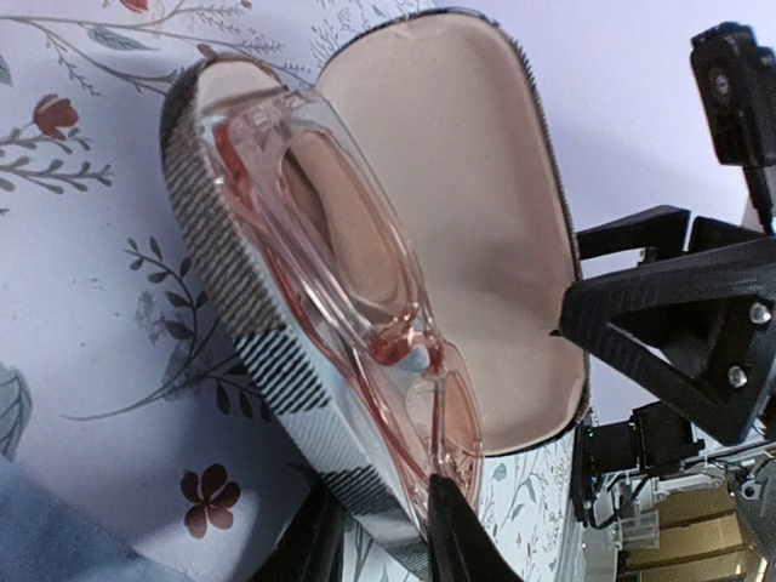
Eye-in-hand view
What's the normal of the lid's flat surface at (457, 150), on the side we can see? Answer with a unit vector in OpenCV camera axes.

[-0.06, 0.50, -0.86]

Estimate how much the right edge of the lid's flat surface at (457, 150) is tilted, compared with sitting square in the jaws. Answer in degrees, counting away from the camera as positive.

-4

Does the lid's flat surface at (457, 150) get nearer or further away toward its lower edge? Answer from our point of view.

further away

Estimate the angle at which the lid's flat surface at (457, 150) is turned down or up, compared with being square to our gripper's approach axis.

4 degrees down

